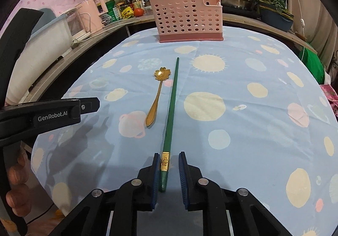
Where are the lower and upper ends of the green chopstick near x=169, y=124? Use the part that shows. x=161, y=192 and x=178, y=57
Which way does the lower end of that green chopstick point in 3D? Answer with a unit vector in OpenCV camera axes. x=-0.10, y=0.78, z=-0.61
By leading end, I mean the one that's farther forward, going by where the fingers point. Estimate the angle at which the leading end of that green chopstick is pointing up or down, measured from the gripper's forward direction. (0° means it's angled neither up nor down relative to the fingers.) up by 40°
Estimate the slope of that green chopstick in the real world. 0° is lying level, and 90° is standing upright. 1°
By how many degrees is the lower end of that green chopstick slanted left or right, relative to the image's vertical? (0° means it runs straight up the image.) left by 7°
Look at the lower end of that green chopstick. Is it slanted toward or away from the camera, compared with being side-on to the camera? toward
